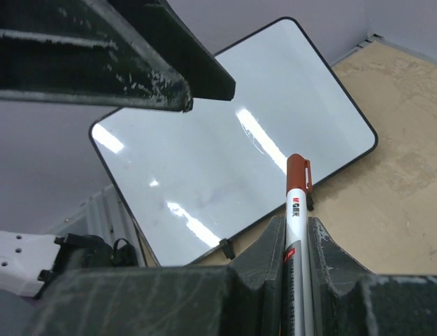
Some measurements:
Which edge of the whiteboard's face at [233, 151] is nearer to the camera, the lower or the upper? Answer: Lower.
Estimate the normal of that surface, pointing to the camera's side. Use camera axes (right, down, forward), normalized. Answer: (-0.23, -0.19, -0.95)
